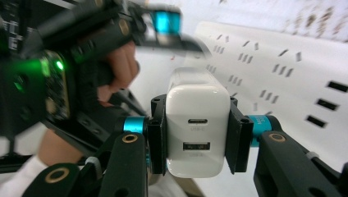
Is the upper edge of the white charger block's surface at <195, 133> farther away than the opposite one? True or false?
False.
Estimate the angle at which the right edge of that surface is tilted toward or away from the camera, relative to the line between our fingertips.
0°.
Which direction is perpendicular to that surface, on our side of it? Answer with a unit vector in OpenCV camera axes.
[0.00, 0.29, -0.96]
